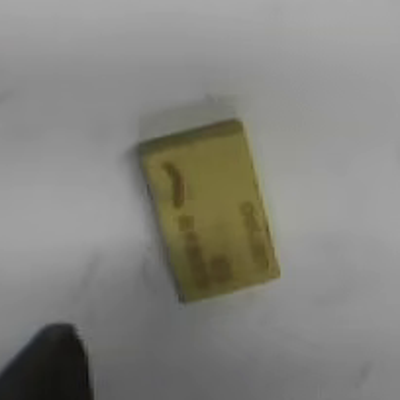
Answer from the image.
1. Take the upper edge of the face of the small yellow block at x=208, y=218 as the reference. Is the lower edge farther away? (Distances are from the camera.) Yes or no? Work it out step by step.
Normal (right, down, forward): (0.02, 0.31, -0.95)
Result: yes
